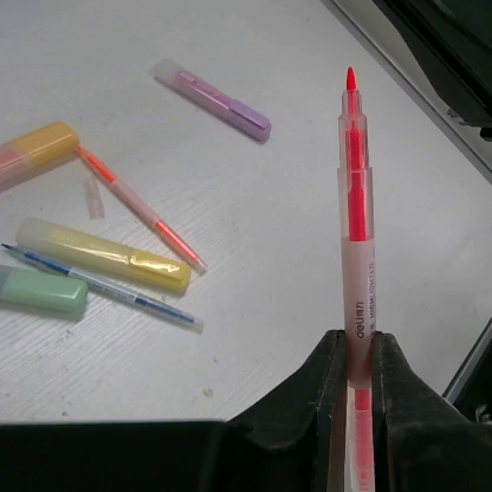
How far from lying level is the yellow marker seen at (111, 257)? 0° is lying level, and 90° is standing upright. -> 4°
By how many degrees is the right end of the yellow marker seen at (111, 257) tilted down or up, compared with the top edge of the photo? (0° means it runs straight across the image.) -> down by 17°
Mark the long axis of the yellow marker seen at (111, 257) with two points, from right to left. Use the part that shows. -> (189, 280) and (18, 229)
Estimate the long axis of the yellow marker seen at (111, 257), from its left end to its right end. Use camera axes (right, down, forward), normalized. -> (0.95, 0.31, 0.04)
